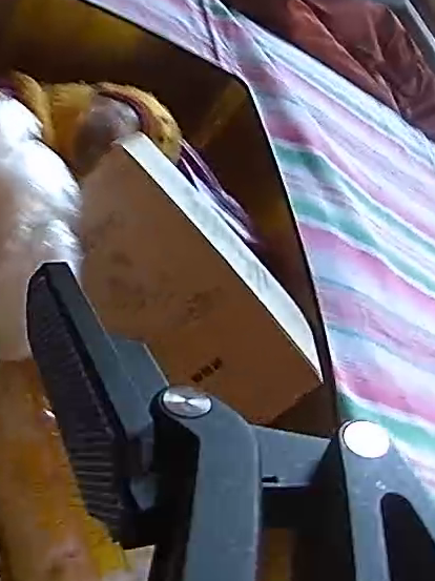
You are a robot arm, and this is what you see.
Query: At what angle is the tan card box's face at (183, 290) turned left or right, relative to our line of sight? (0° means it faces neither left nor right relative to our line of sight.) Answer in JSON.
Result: {"direction": "left", "degrees": 5}
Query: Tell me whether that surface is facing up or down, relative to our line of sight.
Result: down
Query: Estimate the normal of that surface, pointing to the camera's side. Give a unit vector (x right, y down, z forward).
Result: [-0.03, 0.28, -0.96]
